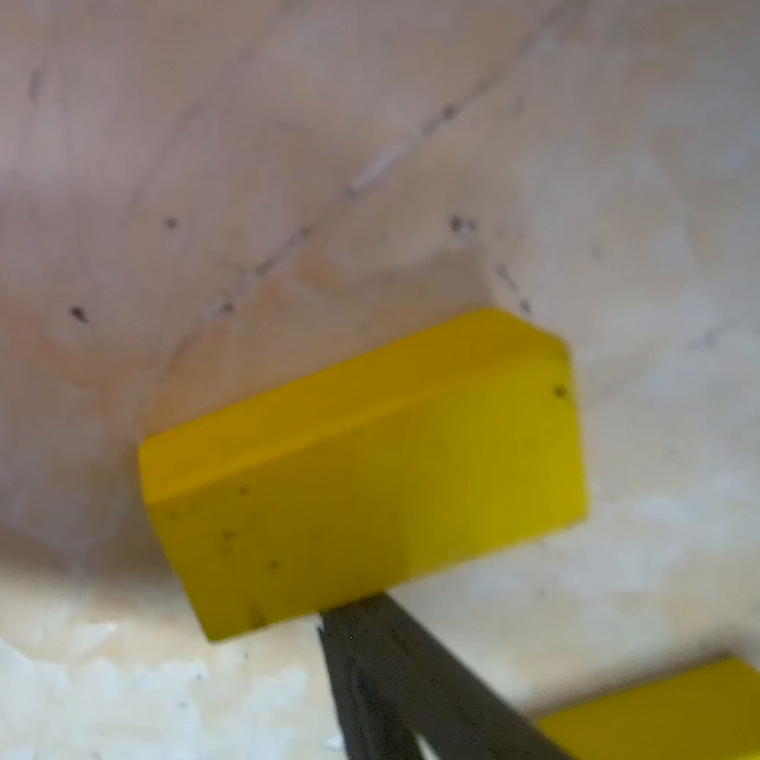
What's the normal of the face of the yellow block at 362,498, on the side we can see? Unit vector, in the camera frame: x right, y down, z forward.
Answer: x=0.43, y=0.41, z=-0.80
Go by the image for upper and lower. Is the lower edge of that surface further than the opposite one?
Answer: yes
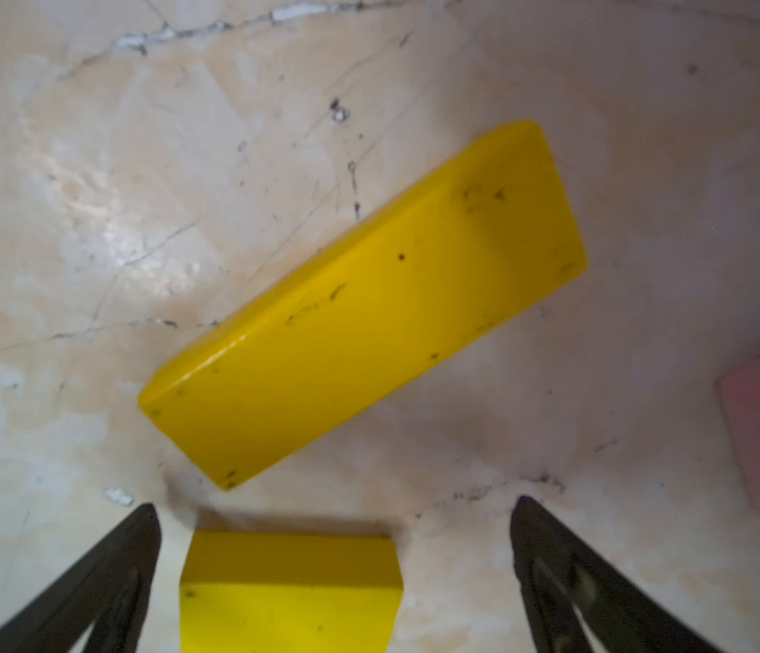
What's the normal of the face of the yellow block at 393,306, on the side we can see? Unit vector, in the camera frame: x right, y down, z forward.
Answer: x=0.22, y=0.41, z=-0.88
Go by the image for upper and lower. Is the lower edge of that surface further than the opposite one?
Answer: yes
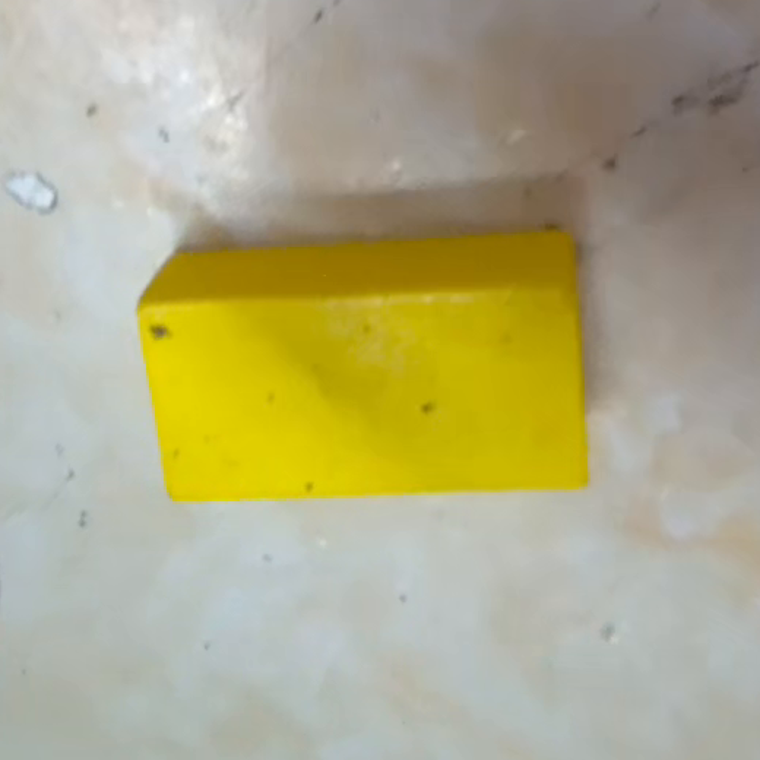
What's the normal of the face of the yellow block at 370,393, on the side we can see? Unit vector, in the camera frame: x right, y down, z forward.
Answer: x=-0.13, y=0.51, z=-0.85
